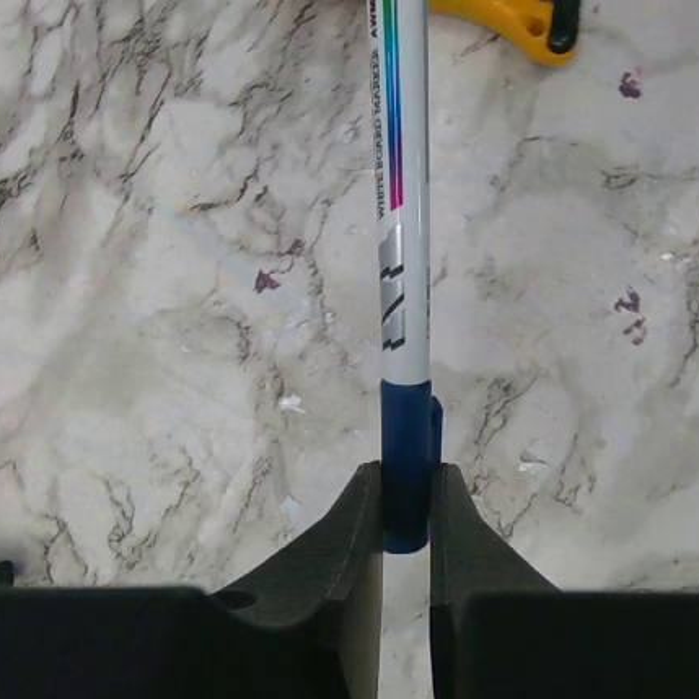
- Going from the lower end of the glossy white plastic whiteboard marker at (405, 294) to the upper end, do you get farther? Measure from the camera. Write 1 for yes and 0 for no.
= 0
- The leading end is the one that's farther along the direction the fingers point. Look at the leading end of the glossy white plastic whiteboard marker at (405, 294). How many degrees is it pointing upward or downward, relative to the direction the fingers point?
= up by 62 deg
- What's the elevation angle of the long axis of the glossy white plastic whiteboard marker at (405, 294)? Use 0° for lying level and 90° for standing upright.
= 17 deg
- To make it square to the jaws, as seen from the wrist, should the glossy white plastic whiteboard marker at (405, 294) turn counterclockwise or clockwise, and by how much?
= 0 deg
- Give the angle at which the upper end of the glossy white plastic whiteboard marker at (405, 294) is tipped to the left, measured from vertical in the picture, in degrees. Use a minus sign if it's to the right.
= 1
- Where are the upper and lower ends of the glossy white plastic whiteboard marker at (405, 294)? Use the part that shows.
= (398, 0) and (412, 553)
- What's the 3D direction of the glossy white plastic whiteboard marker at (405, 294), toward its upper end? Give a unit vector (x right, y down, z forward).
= [-0.05, -0.95, -0.29]
